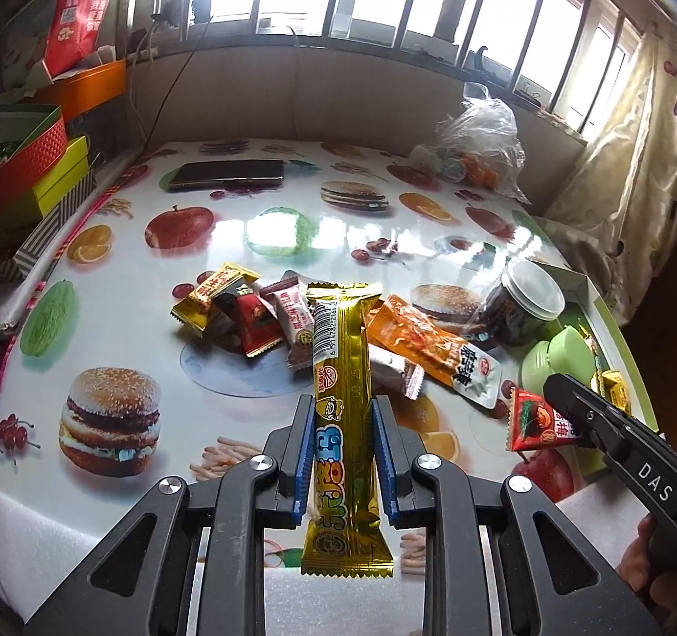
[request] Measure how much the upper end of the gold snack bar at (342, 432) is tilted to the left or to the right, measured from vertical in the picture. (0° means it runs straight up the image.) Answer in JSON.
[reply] {"direction": "left", "degrees": 1}
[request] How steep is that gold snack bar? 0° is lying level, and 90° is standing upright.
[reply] 12°
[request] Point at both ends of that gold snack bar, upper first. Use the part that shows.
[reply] (339, 282) and (345, 579)
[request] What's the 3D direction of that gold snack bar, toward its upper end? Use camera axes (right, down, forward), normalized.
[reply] x=-0.01, y=-0.90, z=0.43
